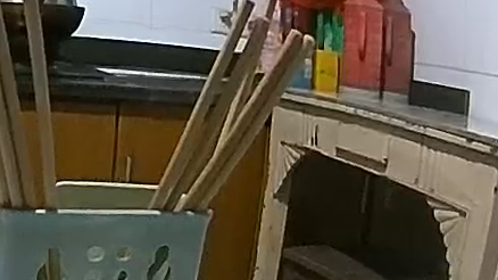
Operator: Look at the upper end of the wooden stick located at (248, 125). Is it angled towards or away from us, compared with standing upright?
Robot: towards
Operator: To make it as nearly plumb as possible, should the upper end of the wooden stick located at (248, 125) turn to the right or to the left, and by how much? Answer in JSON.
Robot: {"turn": "left", "degrees": 26}
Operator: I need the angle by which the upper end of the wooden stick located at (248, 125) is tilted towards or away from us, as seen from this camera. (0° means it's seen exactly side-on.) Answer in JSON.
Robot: {"direction": "towards", "degrees": 14}
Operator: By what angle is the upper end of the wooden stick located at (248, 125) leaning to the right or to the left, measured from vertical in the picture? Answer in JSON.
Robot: {"direction": "right", "degrees": 33}
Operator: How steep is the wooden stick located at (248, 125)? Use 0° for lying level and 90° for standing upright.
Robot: 62 degrees
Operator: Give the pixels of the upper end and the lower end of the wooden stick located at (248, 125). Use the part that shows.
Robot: (305, 34) and (188, 215)
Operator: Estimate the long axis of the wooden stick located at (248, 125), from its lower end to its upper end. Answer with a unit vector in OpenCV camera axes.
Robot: (0.56, -0.79, -0.25)
